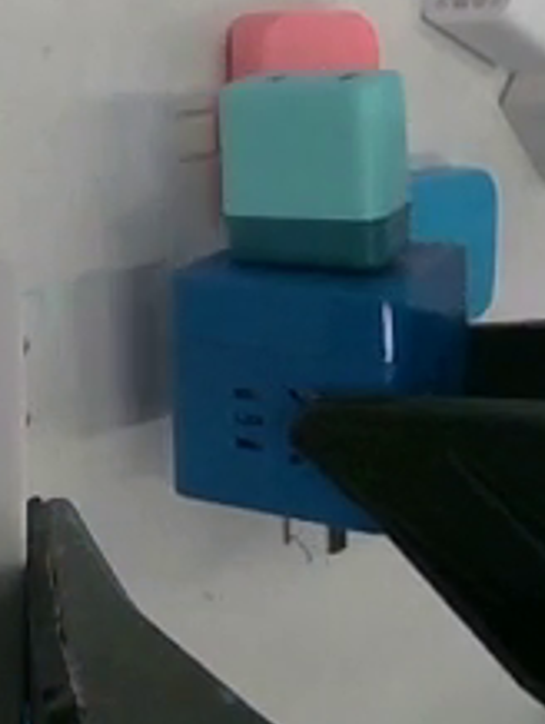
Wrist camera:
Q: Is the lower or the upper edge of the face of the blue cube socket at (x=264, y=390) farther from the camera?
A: The lower edge
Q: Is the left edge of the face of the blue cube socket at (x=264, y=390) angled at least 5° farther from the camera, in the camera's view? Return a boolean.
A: True
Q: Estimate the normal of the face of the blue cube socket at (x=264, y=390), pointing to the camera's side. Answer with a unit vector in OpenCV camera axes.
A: [-0.43, 0.27, -0.86]
